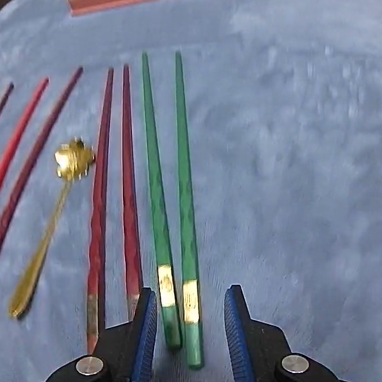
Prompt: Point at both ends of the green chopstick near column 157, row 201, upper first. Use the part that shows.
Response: column 144, row 52 and column 174, row 350

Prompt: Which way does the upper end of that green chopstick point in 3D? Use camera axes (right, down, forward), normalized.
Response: (-0.14, -0.78, 0.61)

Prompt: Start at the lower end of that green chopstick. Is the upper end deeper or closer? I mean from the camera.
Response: deeper

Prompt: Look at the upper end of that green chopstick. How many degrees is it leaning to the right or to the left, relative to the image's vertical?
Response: 6° to the left

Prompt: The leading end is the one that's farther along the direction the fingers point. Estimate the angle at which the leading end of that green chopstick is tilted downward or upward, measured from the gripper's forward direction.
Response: 40° upward

